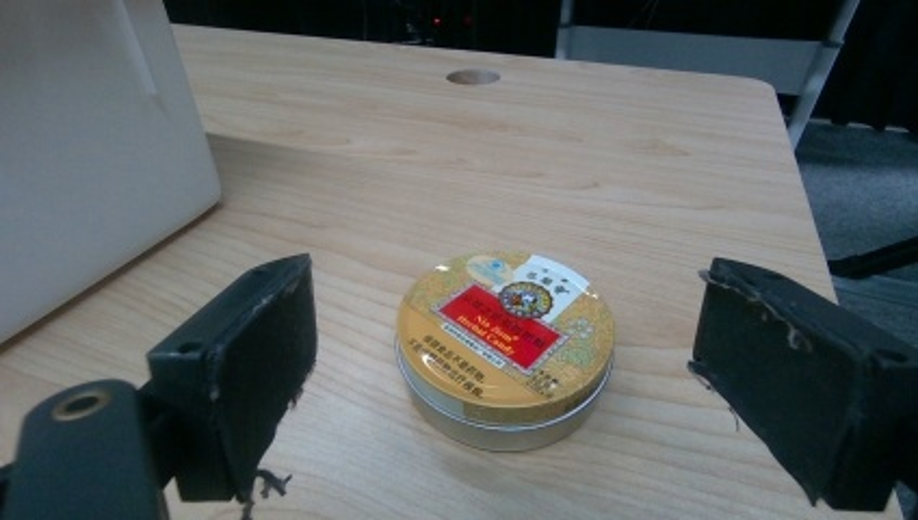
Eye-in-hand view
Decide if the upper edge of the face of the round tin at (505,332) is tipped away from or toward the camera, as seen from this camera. away
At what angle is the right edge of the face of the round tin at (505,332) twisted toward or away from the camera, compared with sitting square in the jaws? 1° toward
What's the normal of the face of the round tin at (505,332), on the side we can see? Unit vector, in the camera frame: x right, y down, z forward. (-0.02, -0.78, -0.63)
